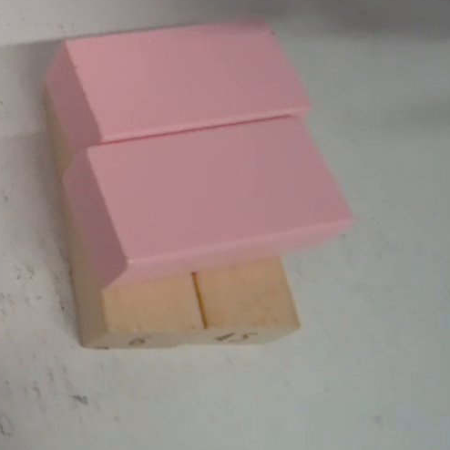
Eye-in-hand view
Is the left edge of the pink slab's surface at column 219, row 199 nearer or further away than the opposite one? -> nearer
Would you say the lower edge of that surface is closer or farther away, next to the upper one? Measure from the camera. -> closer
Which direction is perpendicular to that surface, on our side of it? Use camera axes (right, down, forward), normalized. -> (0.55, -0.41, -0.73)
